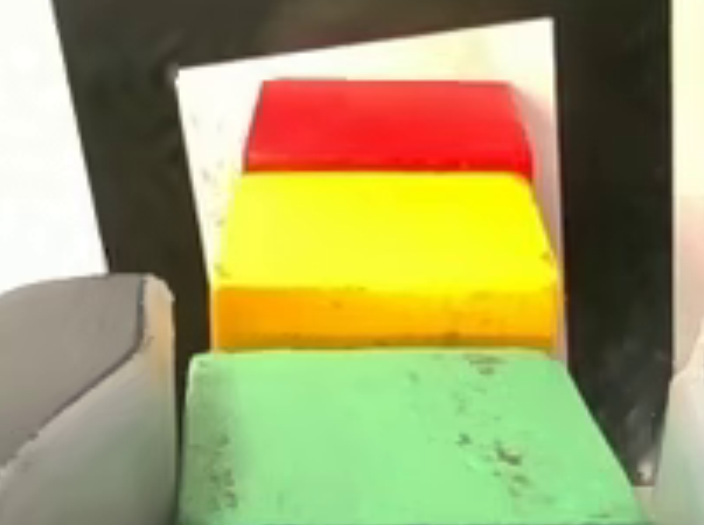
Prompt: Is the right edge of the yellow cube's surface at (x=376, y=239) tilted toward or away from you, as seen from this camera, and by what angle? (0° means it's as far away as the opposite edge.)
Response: 1 deg away from me

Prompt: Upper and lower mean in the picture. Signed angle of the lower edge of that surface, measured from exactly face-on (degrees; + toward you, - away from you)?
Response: 69

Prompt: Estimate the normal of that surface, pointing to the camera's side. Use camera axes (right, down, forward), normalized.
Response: (0.00, -0.93, -0.37)

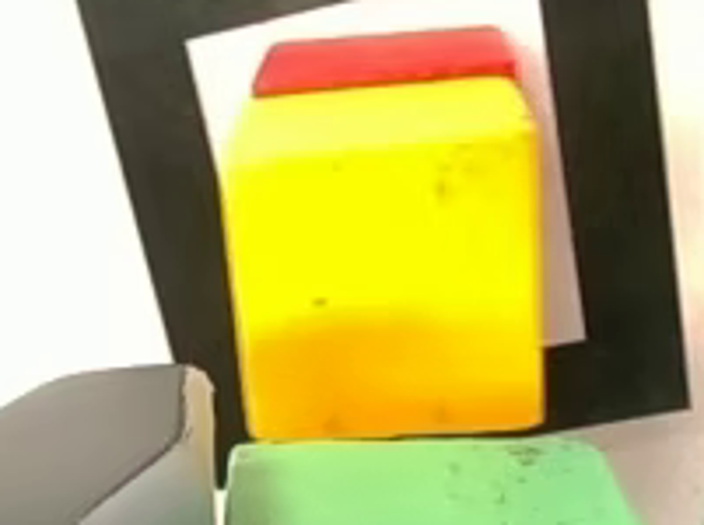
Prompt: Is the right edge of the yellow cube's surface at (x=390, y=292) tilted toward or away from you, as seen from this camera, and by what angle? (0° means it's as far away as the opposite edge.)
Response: 1 deg toward me

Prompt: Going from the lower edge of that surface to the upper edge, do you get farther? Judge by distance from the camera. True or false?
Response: false

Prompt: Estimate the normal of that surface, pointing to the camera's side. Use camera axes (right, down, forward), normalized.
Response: (-0.04, 0.27, -0.96)

